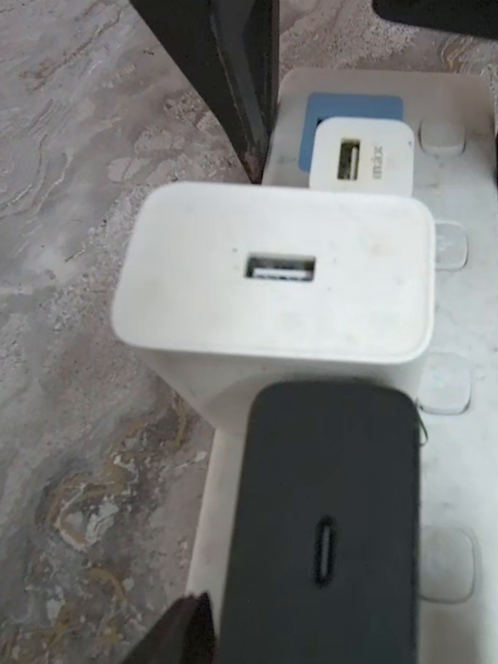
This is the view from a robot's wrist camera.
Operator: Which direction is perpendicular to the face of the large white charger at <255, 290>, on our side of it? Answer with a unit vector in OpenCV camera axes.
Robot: [-0.27, -0.42, -0.87]
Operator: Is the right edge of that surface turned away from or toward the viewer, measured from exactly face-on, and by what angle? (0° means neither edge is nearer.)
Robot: toward by 17 degrees
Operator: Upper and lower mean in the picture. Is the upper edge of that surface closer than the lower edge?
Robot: no
